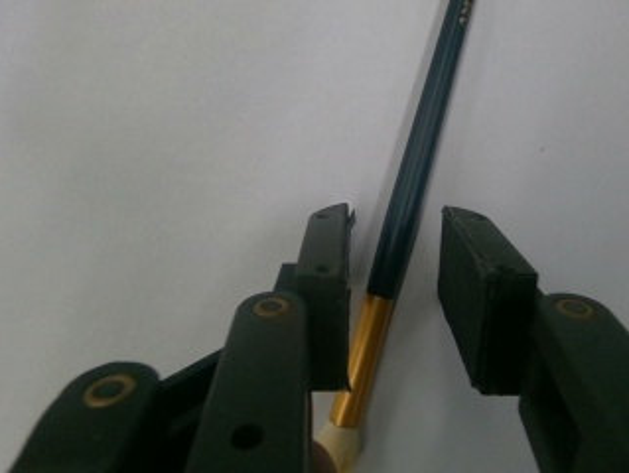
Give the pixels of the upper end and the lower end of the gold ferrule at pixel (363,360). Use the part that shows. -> (379,297) and (347,429)
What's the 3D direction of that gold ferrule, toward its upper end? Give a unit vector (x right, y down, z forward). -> (0.23, -0.97, -0.04)
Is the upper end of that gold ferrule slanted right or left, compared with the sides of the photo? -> right
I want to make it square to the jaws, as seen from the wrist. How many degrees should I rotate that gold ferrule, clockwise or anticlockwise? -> turn it 14 degrees anticlockwise
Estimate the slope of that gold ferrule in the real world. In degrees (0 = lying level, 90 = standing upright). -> 0 degrees
